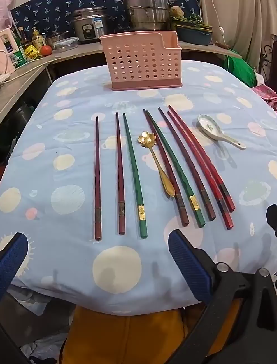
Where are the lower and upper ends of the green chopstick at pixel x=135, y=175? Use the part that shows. x=144, y=238 and x=123, y=113
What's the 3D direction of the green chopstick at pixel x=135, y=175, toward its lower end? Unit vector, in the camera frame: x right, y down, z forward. x=0.13, y=0.80, z=-0.59
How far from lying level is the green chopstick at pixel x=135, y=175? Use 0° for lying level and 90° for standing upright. 1 deg.
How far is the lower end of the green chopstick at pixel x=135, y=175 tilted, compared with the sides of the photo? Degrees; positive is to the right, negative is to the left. 9
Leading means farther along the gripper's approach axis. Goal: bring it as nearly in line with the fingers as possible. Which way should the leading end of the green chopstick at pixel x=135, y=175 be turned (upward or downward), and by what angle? Turn it 38 deg down.
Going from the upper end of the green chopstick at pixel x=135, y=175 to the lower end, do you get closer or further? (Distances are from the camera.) Closer.
